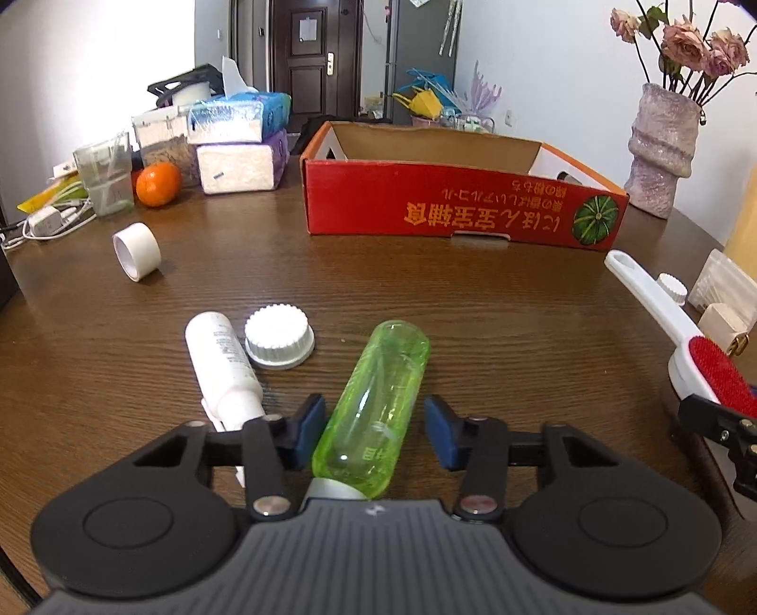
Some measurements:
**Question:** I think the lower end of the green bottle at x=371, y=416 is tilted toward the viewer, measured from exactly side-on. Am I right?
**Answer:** Yep

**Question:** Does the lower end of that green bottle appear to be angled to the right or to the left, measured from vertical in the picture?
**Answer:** Left

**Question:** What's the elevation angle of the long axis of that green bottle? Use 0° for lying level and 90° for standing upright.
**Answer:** 5 deg

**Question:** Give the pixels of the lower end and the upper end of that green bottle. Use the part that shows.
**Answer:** x=333, y=509 and x=407, y=322

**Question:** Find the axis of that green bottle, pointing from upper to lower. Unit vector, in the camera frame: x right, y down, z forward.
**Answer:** (-0.31, 0.65, -0.70)

